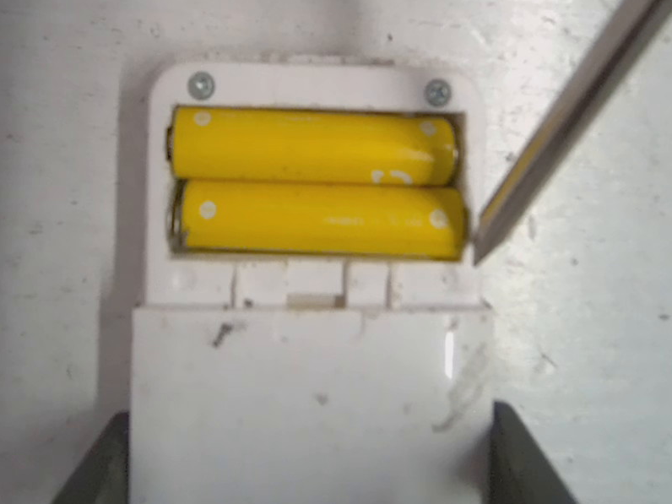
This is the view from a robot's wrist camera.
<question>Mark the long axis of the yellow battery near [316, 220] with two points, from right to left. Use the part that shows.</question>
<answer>[465, 225] and [173, 216]</answer>
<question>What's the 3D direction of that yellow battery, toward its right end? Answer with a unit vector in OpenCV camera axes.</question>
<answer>x=0.99, y=0.01, z=0.10</answer>
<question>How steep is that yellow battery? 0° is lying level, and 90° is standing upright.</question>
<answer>3 degrees</answer>
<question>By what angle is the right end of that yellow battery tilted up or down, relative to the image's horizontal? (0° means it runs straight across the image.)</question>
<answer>down by 2 degrees</answer>
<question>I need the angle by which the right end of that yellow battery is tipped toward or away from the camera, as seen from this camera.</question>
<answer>away by 4 degrees</answer>
